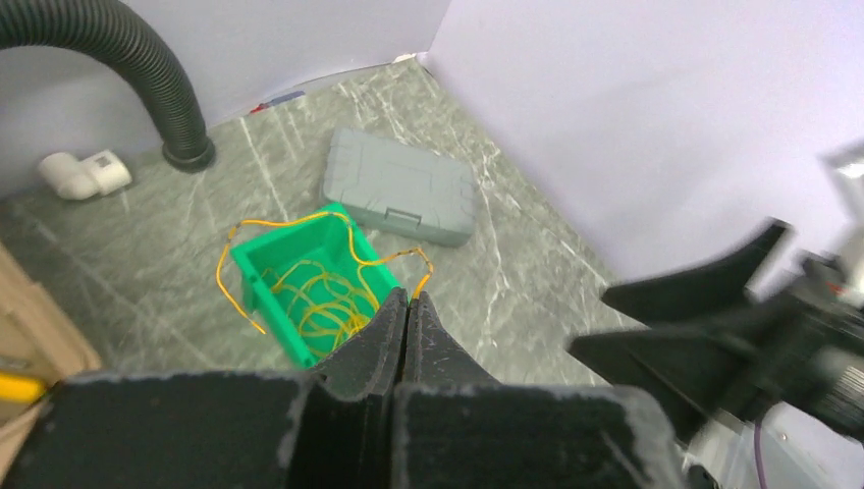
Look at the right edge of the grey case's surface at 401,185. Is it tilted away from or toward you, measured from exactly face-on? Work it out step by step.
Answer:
Normal (right, down, forward): (0.39, -0.44, -0.81)
Result: away
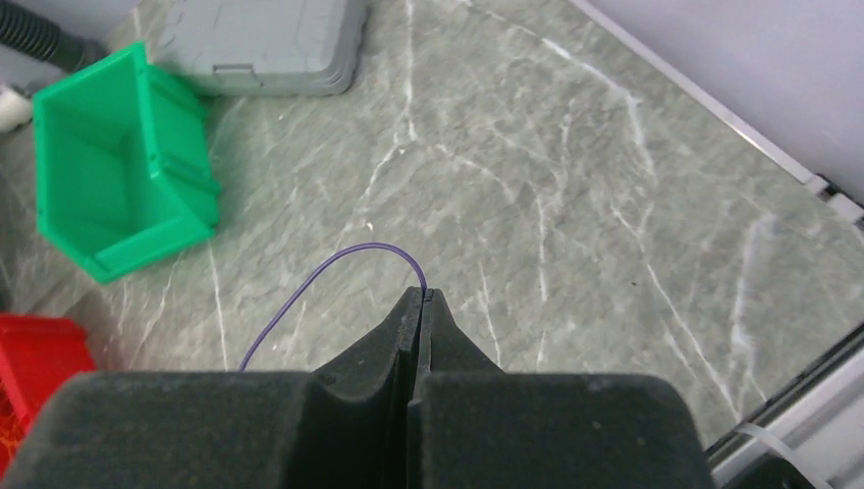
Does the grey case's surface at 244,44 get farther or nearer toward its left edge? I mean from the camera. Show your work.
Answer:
Normal (right, down, forward): (-0.24, -0.21, -0.95)
Result: farther
